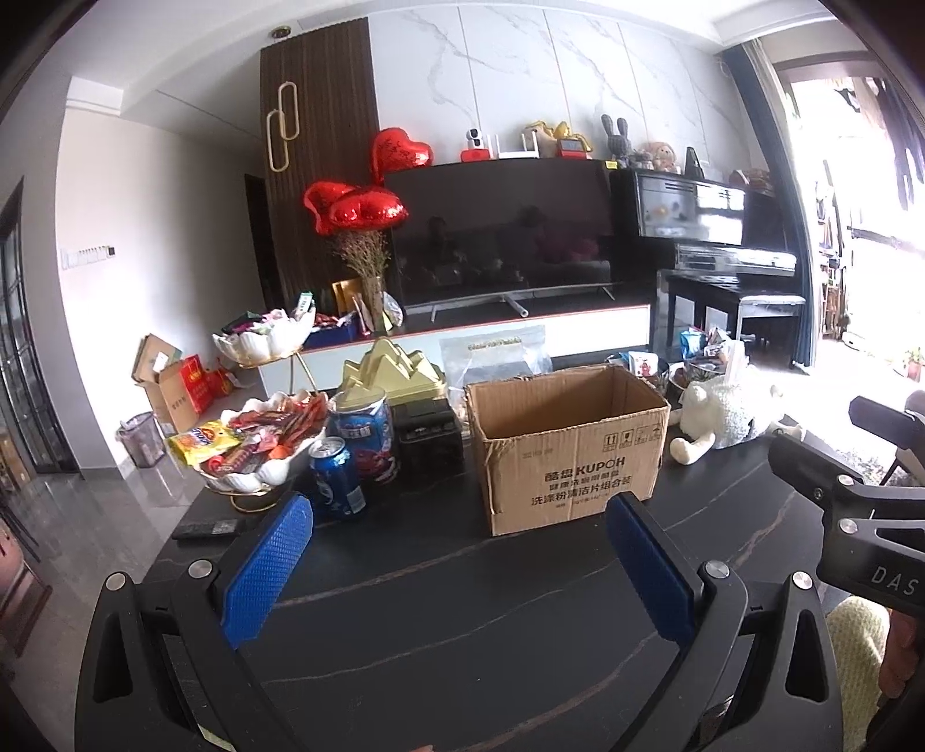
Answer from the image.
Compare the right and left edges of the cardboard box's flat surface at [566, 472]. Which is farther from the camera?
the right edge

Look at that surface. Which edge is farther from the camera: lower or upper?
the lower edge

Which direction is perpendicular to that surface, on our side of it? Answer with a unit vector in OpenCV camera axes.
(0.10, 0.40, -0.91)

